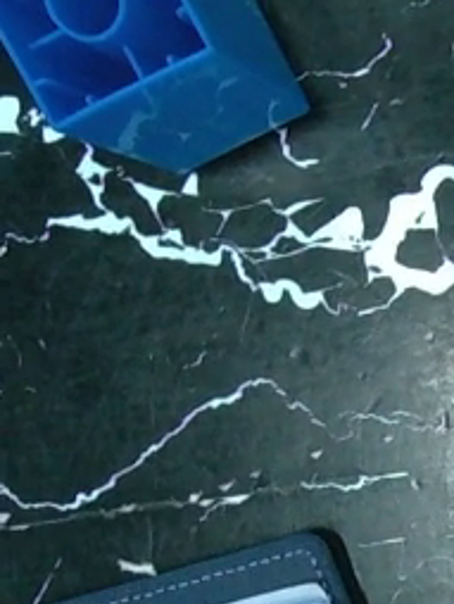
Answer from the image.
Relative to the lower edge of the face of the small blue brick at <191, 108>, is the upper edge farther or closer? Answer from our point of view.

closer

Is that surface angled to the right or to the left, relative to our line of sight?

right

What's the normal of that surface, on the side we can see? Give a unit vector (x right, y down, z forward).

[0.41, 0.88, -0.23]

